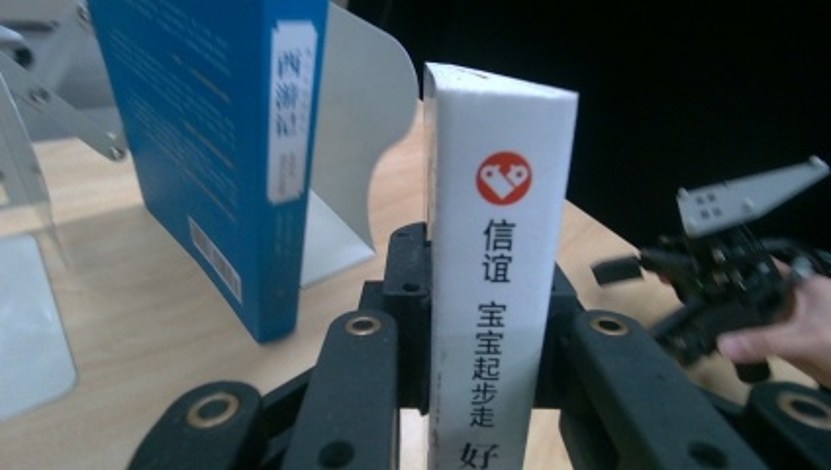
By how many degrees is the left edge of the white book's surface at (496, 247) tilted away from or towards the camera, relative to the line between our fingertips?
Away by 1°

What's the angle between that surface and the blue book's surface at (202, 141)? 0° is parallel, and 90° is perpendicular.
40°

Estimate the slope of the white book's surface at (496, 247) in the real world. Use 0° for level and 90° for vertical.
71°

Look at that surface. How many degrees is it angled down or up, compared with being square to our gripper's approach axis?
Down by 3°

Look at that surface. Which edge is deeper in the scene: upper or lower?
Lower

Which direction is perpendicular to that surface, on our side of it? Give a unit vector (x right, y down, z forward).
(-0.02, 0.36, -0.93)

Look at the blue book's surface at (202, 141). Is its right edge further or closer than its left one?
Closer

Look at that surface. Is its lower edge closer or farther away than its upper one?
Farther away

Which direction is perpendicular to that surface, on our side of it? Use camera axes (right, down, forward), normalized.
(-0.65, 0.38, -0.66)

